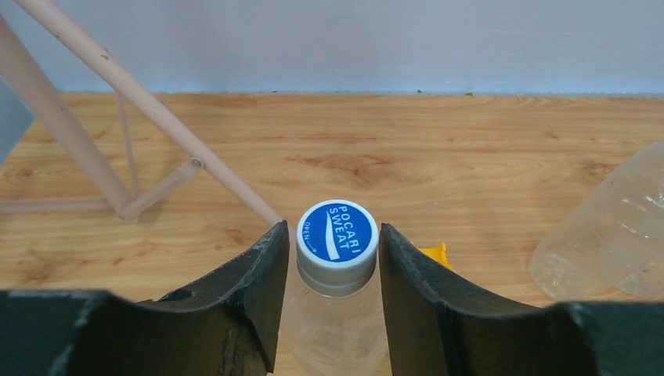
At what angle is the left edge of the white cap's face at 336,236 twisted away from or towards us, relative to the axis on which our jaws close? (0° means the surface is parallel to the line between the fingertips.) 0°
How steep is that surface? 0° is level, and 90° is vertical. 1°
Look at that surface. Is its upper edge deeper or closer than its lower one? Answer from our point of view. Deeper
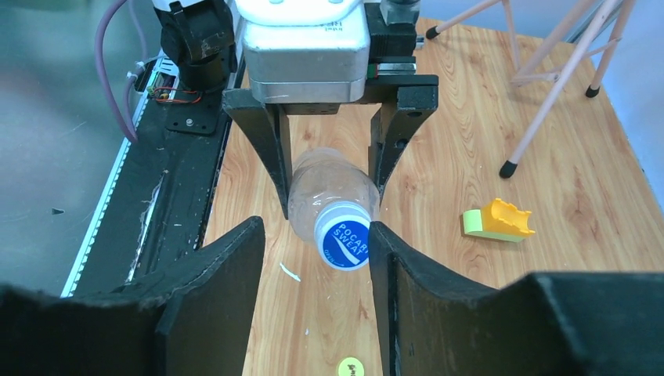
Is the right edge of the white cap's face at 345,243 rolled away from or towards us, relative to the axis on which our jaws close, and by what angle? Away from us by 5°
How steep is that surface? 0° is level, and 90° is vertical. 43°
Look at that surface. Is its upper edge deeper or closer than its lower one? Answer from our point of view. Closer
